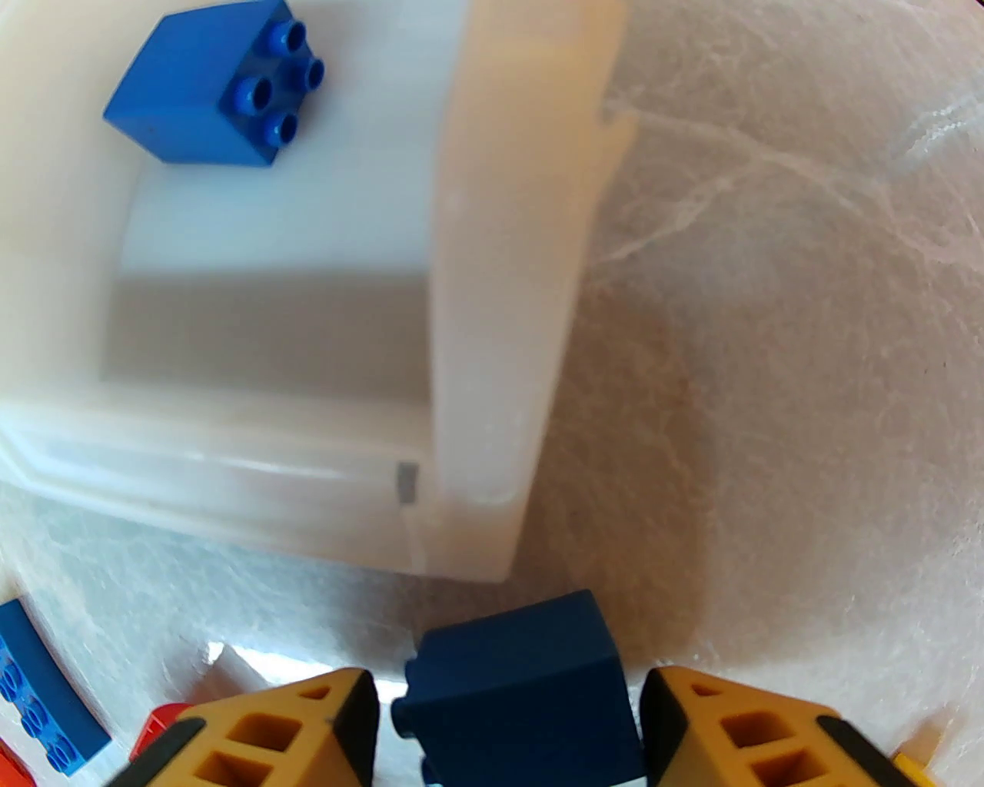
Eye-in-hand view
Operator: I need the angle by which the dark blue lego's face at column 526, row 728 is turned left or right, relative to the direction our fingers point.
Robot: Left by 1 deg
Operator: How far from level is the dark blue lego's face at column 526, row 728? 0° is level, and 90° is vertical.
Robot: 3 deg
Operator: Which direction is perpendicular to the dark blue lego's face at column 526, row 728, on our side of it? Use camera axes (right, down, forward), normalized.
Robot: [-0.02, -0.08, -1.00]
